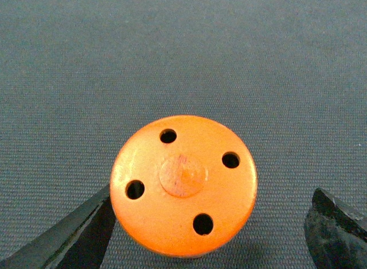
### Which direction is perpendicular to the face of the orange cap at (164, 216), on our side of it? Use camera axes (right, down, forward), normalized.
(-0.06, -0.41, -0.91)

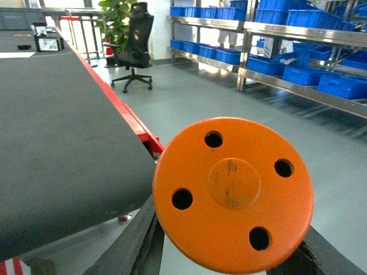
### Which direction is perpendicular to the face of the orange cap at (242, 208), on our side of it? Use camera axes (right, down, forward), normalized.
(-0.03, -0.20, -0.98)

